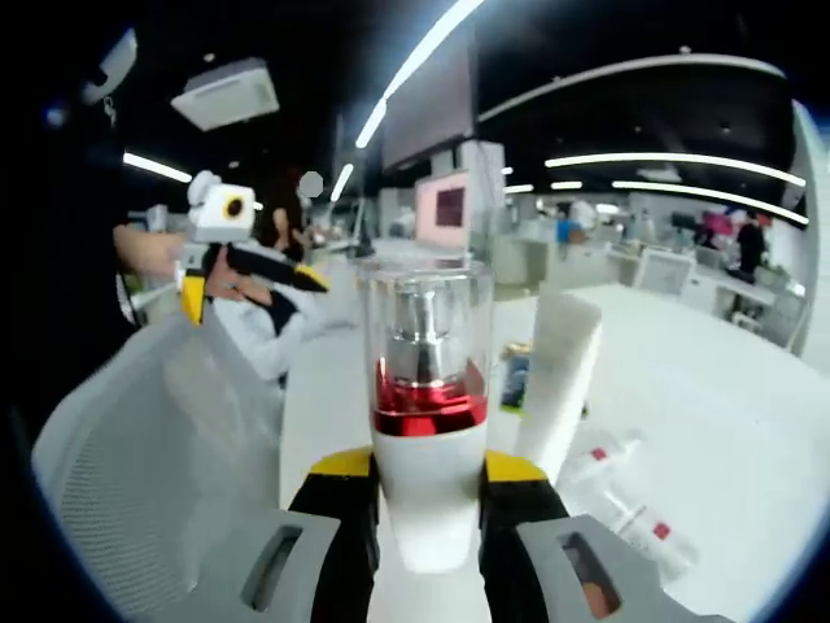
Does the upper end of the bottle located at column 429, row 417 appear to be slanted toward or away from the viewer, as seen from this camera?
Toward.
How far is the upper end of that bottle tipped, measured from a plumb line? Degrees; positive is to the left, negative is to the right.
-1
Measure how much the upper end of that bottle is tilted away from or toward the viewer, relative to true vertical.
Away by 11°.
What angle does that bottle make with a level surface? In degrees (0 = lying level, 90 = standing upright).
79°.
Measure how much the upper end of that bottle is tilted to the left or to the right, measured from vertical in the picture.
Left by 3°.
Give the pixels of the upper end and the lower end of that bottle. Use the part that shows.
column 422, row 258 and column 437, row 572
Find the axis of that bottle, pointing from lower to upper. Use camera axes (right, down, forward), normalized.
[-0.05, -0.99, -0.13]
